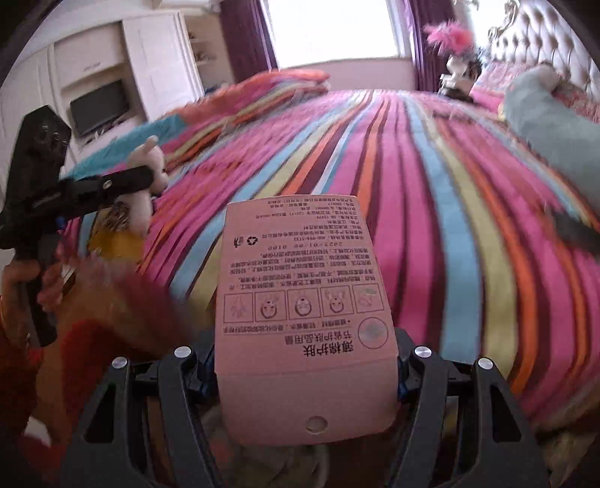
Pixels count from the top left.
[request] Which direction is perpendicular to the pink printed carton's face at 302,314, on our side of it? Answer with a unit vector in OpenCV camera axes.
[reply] (0.07, -0.50, -0.86)
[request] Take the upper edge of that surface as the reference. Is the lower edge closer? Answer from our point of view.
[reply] yes
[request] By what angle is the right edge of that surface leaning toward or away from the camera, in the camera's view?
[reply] 4 degrees away from the camera
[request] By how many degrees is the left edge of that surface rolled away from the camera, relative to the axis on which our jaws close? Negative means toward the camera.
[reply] -4
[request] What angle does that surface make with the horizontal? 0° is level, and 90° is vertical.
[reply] 23 degrees
